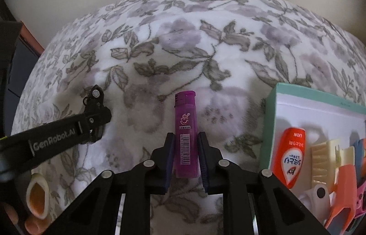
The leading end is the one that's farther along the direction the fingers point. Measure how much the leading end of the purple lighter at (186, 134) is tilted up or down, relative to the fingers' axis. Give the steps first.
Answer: Ends: upper (185, 90); lower (187, 178)
Axis, lower to upper (right, down, forward): [-0.01, -0.96, 0.28]
Fingers: [0.01, -0.38, 0.93]
Result: 52 degrees up
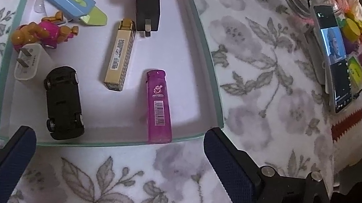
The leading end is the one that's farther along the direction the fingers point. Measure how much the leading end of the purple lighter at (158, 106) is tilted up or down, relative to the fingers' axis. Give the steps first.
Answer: Ends: upper (154, 69); lower (161, 143)
Axis, lower to upper (right, down, forward): [-0.15, -0.79, 0.59]
Fingers: [-0.29, -0.41, 0.87]
Result: 29 degrees up
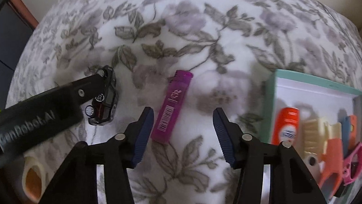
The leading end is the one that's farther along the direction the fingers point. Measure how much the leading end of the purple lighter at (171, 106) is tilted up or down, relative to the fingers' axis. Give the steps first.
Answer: Ends: upper (184, 69); lower (158, 141)
Axis, lower to upper (right, down, forward): [0.33, -0.93, 0.17]
Fingers: [0.00, -0.45, 0.89]
Result: 53 degrees up
